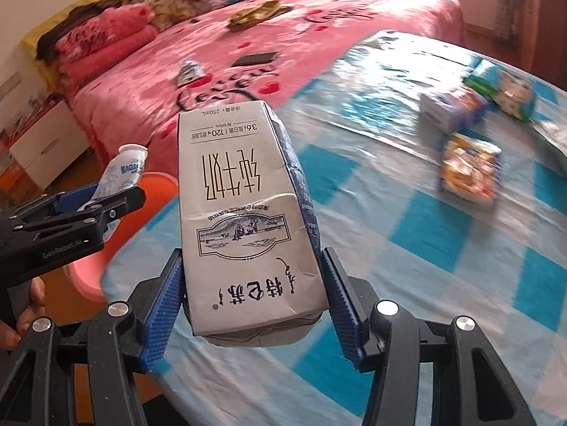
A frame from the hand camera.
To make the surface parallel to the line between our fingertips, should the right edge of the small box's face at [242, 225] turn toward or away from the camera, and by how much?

Turn it away from the camera by 5°.

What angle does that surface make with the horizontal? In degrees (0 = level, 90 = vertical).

10°.

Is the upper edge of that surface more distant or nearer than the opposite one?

More distant.

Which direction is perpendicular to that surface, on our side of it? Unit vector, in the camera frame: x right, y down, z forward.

x=-0.01, y=-0.52, z=-0.86

